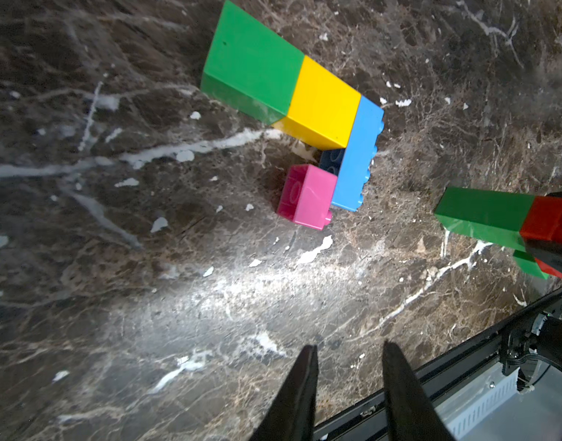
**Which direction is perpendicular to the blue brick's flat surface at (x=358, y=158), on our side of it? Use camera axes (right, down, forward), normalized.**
x=0.28, y=0.16, z=-0.95

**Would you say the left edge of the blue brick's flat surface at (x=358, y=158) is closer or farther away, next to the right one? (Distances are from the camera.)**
closer

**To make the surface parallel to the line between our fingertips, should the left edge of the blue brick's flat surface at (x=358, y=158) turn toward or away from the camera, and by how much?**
turn it away from the camera by 31 degrees

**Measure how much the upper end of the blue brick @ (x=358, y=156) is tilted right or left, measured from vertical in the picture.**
right by 15 degrees

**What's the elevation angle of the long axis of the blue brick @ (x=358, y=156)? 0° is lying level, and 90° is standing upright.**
1 degree

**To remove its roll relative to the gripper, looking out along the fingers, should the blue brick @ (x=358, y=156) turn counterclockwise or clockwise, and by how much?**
turn it counterclockwise by 18 degrees

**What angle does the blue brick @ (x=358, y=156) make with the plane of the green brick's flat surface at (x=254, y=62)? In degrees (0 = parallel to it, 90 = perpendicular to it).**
1 degree

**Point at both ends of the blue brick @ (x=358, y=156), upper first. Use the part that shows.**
(x=373, y=99) and (x=344, y=208)

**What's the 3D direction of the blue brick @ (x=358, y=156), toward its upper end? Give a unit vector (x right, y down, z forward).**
x=0.27, y=-0.96, z=-0.08

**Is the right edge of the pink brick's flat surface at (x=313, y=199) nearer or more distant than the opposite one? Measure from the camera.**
more distant

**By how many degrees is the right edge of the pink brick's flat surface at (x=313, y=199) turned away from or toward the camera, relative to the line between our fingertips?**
away from the camera by 28 degrees

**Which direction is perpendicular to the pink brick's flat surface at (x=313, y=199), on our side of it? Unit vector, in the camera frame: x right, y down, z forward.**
x=0.22, y=0.16, z=-0.96

